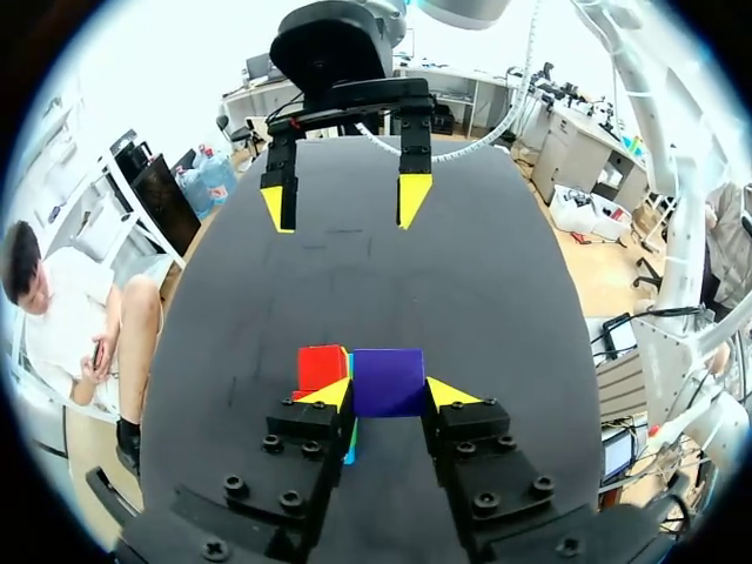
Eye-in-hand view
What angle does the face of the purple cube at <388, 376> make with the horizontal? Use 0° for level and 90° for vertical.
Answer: 6 degrees
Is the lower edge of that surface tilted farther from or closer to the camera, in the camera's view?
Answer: closer
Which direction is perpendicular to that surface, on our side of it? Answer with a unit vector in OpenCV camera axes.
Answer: (-0.01, -0.62, -0.78)
